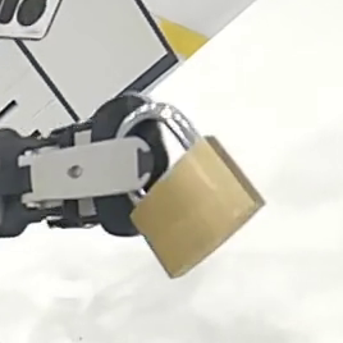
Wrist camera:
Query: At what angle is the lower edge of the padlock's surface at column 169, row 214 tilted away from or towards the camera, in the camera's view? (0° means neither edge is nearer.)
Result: Away from the camera by 9°
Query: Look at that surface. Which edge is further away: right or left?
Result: The left edge
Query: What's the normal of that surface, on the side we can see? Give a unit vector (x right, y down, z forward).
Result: x=-0.53, y=0.09, z=-0.84
